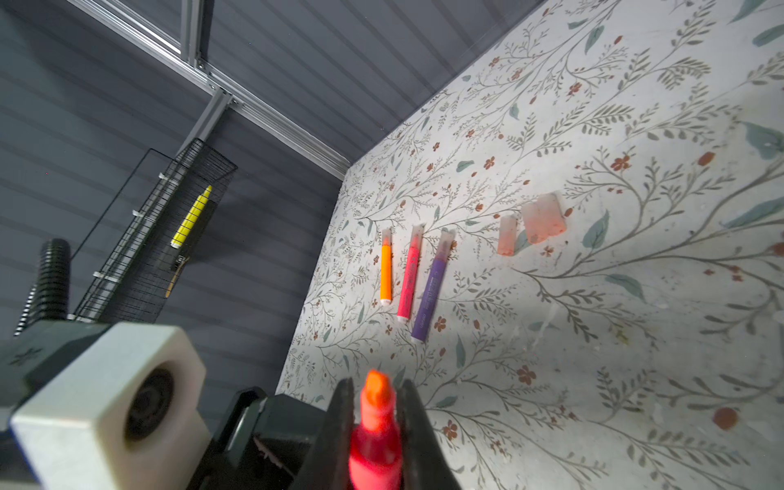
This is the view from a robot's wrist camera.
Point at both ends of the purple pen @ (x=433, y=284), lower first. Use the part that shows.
(x=418, y=340) and (x=448, y=231)

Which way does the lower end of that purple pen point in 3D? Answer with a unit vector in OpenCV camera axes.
x=-0.32, y=0.91, z=-0.25

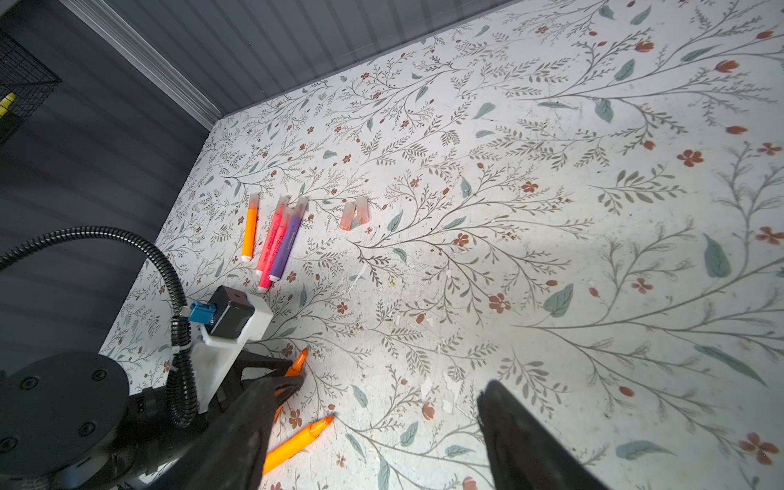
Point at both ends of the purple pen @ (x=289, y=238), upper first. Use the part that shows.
(x=304, y=196) and (x=273, y=281)

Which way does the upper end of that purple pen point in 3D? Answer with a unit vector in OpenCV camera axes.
x=0.21, y=-0.90, z=0.38

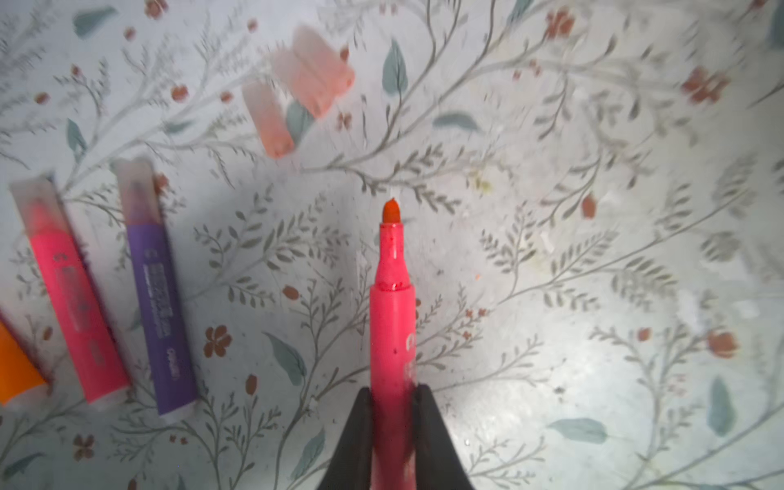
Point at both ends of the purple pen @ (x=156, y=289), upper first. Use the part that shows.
(x=129, y=157) and (x=182, y=419)

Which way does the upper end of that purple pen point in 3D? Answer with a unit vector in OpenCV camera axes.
x=-0.31, y=-0.94, z=0.12

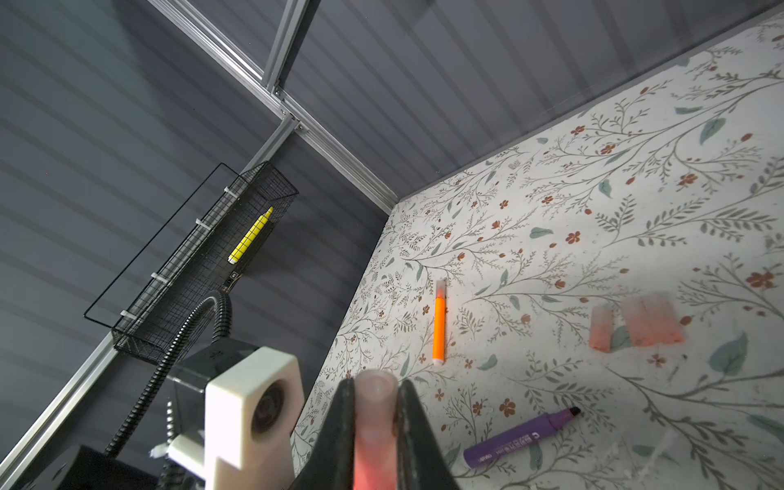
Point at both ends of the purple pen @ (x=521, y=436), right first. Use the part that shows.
(x=580, y=409) and (x=465, y=461)

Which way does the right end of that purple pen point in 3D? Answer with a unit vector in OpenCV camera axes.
x=0.69, y=-0.63, z=-0.37

